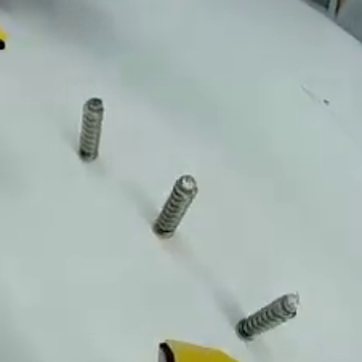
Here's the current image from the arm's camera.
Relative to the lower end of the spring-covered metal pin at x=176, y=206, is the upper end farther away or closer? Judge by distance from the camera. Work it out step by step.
Ends: upper x=192, y=177; lower x=159, y=234
Axis, lower to upper (right, down, forward): (0.33, -0.62, -0.72)
Result: Closer.
